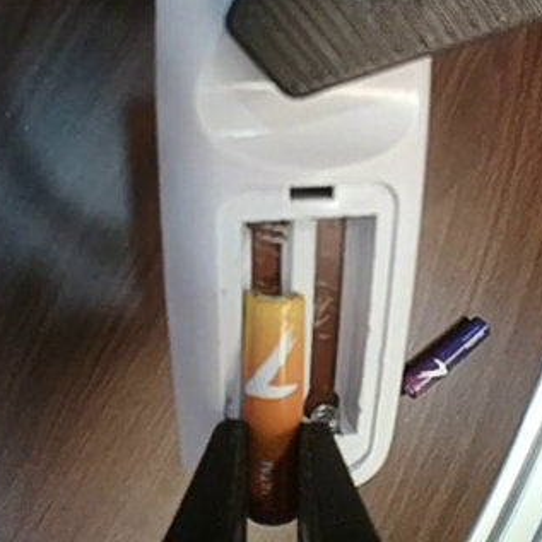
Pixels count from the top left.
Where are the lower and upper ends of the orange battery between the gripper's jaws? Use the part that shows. (273, 524) and (273, 291)
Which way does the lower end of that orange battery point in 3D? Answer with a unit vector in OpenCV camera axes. x=0.01, y=0.99, z=0.16
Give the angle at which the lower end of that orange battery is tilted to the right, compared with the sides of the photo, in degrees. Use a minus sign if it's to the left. 0
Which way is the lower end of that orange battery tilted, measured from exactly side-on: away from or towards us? Away
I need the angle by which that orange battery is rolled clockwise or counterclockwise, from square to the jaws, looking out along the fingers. 1° CCW
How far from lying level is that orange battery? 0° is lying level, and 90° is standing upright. 9°
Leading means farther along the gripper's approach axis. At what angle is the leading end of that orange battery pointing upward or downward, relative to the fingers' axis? 63° up
